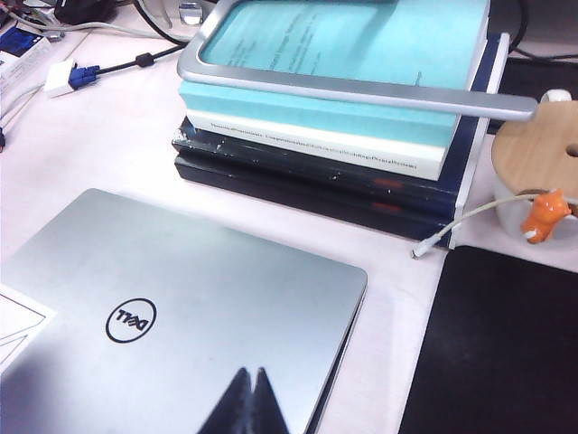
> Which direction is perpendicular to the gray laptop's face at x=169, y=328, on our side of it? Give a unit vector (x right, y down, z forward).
(-0.19, -0.52, -0.84)
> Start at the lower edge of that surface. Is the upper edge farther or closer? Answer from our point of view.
farther
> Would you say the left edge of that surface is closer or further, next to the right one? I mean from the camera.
further
